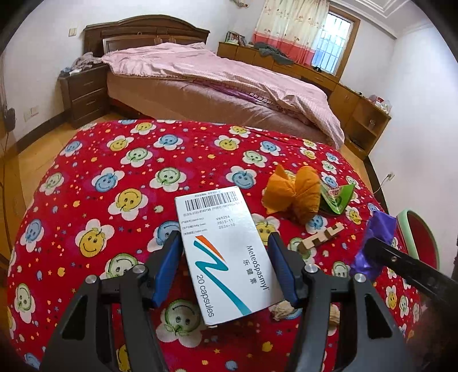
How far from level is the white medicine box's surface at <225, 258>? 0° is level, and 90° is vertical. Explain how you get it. Normal (right, down, forward): x=0.08, y=-0.62, z=-0.78
Up: x=0.22, y=-0.69, z=-0.69
Result: 10 degrees
